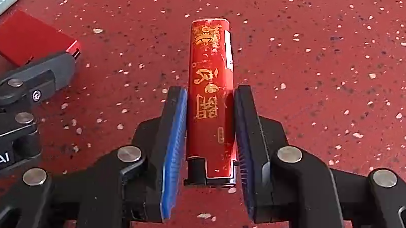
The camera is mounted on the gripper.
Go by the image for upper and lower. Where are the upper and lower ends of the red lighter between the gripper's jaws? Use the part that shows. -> (208, 18) and (211, 186)
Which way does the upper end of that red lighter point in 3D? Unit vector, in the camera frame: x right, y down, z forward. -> [0.00, -0.91, 0.41]
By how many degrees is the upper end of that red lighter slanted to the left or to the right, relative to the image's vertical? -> 1 degree to the left
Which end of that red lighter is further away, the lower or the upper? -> the upper end
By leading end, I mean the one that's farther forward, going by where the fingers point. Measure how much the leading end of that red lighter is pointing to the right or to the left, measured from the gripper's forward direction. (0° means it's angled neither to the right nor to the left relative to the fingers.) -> 1 degree to the left
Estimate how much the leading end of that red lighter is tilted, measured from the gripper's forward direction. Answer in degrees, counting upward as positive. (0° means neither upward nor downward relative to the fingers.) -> 33
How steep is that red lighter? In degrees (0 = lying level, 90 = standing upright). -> 3 degrees
